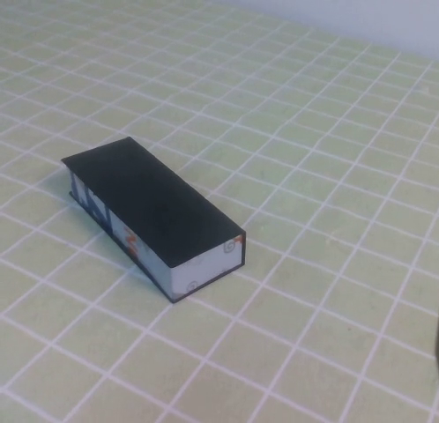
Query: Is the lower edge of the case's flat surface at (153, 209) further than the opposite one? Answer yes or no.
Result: No.
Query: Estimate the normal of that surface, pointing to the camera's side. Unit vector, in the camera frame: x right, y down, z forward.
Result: x=-0.01, y=-0.77, z=-0.64
